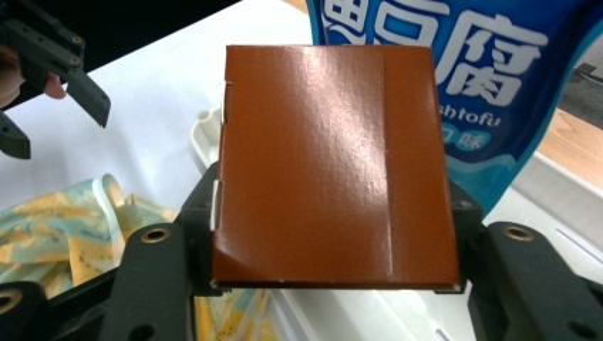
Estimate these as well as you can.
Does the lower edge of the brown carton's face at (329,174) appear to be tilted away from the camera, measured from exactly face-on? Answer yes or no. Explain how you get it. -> Normal (right, down, forward): x=-0.01, y=-0.31, z=-0.95
Result: No.
